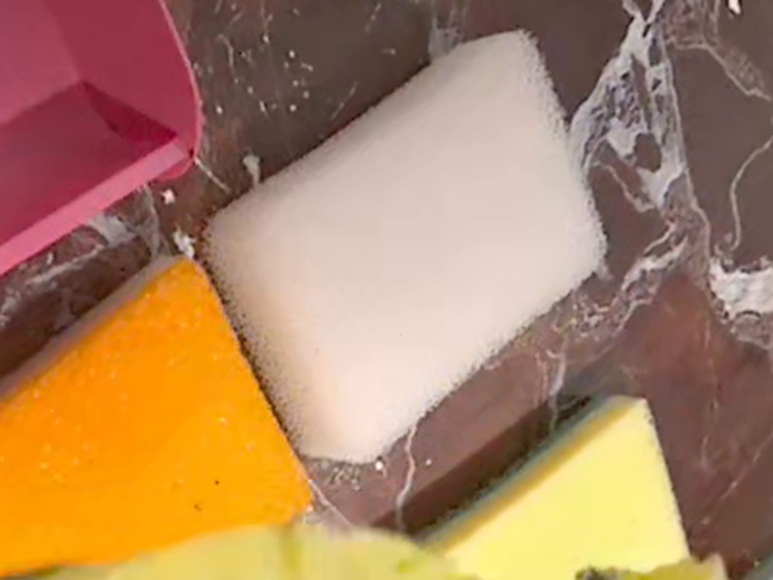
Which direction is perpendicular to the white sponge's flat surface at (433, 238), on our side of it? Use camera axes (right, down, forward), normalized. [0.61, -0.01, -0.80]
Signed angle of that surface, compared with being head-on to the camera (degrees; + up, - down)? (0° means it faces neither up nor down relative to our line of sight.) 2
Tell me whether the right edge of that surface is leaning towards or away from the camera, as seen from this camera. Away.
